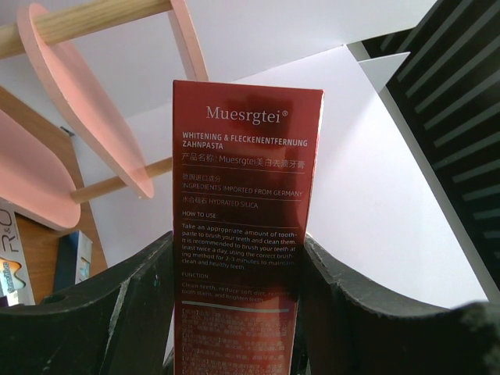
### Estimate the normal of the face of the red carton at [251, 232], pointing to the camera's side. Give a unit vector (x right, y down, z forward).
[-0.01, 0.23, -0.97]

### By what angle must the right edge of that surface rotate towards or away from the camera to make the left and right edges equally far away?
turn it 1 degree away from the camera

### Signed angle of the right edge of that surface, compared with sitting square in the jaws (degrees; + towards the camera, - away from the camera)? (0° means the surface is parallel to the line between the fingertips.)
1

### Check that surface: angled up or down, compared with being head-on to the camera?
down

